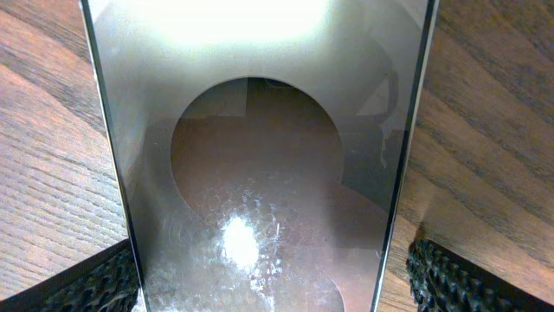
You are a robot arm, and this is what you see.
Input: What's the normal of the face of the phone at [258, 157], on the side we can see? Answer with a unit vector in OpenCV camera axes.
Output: [-0.02, 0.36, -0.93]
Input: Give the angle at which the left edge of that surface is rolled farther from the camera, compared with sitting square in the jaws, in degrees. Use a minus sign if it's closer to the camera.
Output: 0
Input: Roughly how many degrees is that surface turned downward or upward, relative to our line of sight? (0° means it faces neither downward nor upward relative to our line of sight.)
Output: 21 degrees down.
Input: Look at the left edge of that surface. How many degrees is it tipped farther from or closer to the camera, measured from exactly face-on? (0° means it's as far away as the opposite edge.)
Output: 5 degrees farther.
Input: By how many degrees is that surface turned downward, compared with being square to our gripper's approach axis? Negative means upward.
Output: -5
